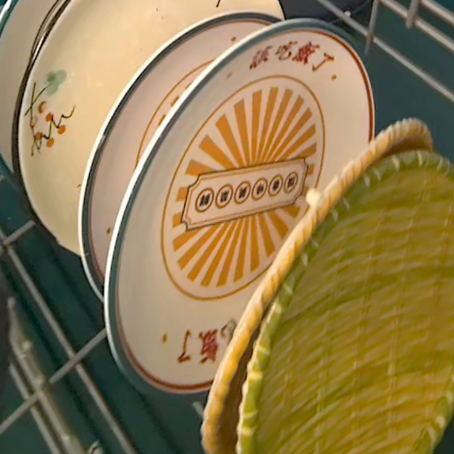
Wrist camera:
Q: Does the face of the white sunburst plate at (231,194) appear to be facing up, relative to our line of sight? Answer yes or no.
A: no
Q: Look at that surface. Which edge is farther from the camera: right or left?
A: right
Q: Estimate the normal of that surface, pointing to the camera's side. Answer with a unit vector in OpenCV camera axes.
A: [0.65, 0.46, -0.61]
